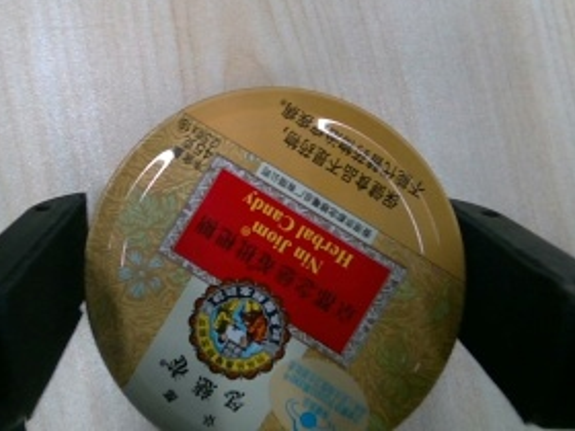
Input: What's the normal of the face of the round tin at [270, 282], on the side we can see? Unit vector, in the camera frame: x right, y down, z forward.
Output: x=0.14, y=0.03, z=-0.99
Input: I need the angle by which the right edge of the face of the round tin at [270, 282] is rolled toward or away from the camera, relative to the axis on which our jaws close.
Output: 2° toward
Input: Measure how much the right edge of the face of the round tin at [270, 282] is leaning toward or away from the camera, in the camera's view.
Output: 6° away
